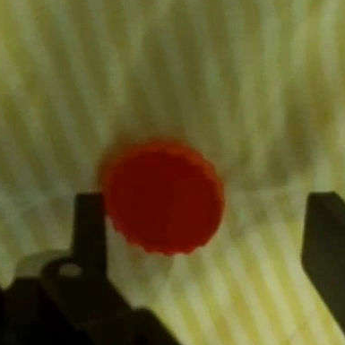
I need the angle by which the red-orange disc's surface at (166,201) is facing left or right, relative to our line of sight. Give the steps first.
Normal (right, down, forward): [0.15, 0.40, -0.91]
Result: Right by 9°

